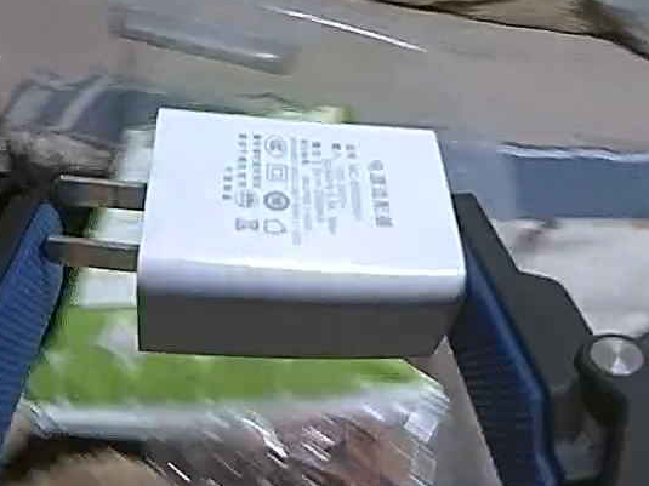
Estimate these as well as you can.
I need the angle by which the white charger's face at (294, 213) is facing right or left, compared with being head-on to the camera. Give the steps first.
Normal (right, down, forward): x=0.17, y=-0.57, z=-0.81
Result: Right by 10 degrees.
